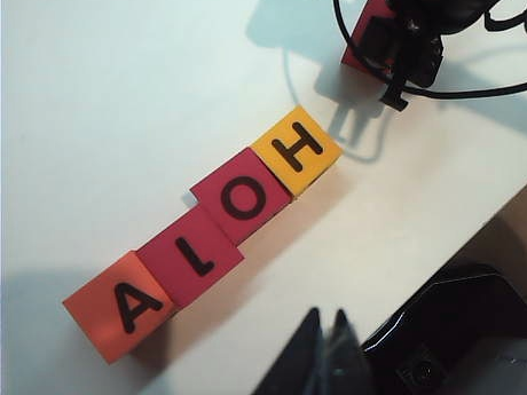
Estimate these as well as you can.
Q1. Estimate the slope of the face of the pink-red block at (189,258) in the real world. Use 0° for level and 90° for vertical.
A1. 4°

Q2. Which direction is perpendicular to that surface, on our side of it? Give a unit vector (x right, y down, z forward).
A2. (0.02, -0.05, -1.00)

